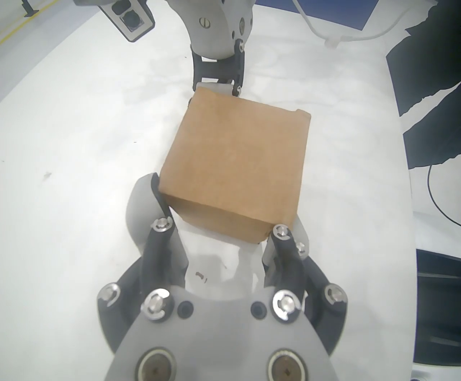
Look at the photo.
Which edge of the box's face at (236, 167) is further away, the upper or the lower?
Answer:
the upper edge
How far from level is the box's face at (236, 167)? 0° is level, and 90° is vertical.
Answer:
4 deg
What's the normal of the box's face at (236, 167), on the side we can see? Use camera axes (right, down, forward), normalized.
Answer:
[0.04, -0.30, -0.95]
